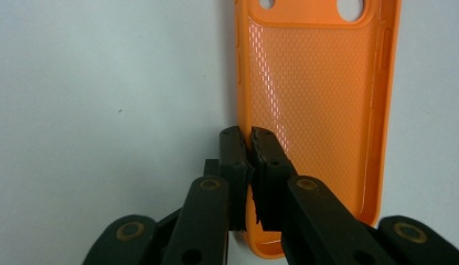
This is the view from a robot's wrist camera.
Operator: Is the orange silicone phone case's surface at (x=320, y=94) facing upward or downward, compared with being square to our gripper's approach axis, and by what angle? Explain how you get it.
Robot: Normal (right, down, forward): x=0.28, y=0.18, z=-0.94
Fingers: x=-0.02, y=-0.31, z=0.95
Result: up by 8°
